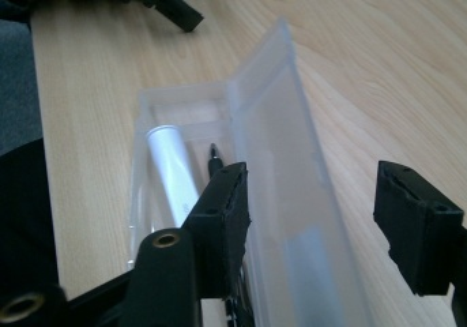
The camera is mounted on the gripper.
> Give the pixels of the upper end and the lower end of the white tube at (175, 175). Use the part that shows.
(160, 126) and (189, 223)
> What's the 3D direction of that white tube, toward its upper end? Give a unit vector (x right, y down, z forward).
[-0.32, -0.83, 0.45]
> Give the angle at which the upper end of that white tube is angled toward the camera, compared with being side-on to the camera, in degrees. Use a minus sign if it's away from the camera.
-29
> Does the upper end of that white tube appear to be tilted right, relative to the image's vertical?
No.
